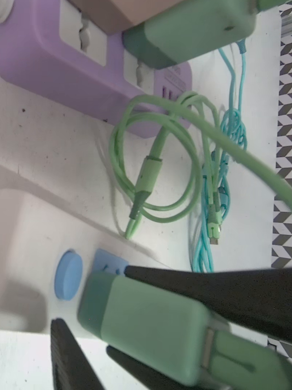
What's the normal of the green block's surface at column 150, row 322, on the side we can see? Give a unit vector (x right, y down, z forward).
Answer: x=-0.27, y=-0.28, z=-0.92
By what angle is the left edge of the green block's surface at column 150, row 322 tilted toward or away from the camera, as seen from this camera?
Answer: Away by 16 deg.
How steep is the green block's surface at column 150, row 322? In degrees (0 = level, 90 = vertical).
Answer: 82 deg.
